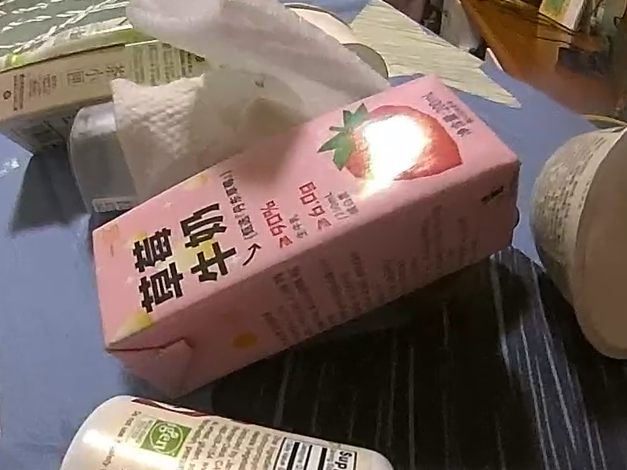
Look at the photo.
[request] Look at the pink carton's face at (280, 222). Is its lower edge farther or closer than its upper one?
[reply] Closer.
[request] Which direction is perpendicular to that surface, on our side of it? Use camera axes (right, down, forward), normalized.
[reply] [-0.26, -0.58, -0.77]
